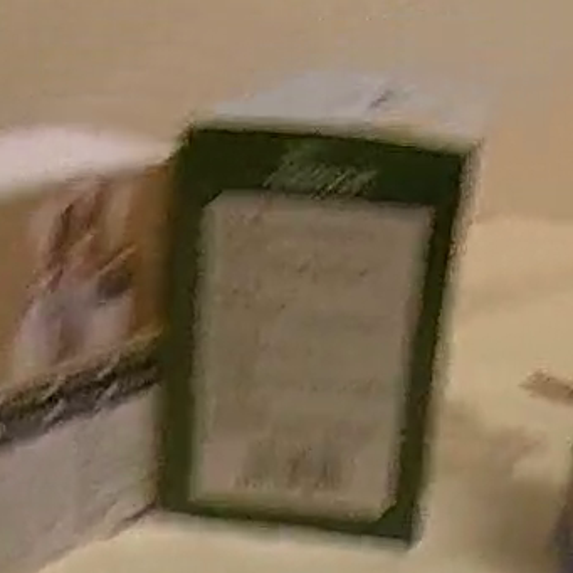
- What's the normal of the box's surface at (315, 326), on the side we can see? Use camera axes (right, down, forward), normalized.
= [-0.17, 0.23, -0.96]
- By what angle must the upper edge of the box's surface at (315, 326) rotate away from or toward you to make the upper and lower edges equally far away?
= turn it 15 degrees away from me
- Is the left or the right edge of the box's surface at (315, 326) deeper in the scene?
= left
